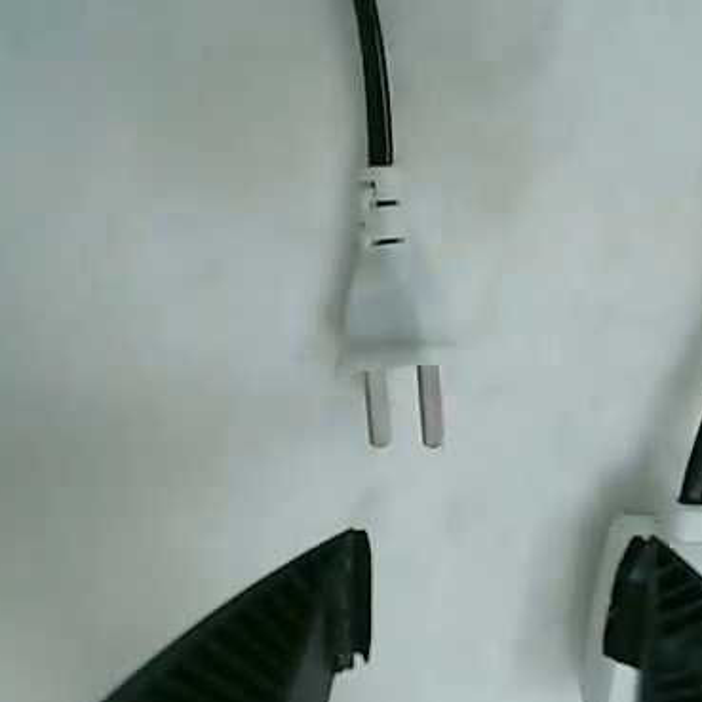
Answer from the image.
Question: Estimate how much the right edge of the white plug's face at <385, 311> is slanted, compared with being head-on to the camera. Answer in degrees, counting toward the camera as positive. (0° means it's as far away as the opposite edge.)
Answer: 4

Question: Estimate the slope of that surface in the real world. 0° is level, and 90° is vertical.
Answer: 1°

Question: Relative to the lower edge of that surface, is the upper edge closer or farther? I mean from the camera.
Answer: Closer

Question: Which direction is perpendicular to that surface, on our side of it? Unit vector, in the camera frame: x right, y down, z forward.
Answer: (-0.10, 0.28, -0.95)

